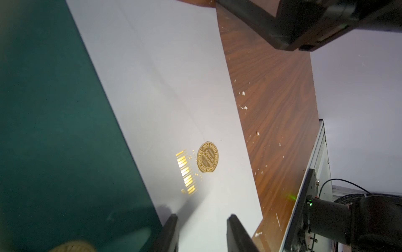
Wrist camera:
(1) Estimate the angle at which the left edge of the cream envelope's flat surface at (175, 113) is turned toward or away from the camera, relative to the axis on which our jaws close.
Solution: toward by 41 degrees
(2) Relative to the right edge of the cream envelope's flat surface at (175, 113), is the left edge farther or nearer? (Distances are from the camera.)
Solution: nearer
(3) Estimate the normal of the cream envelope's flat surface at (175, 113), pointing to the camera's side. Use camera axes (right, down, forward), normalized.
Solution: x=0.66, y=-0.06, z=-0.75
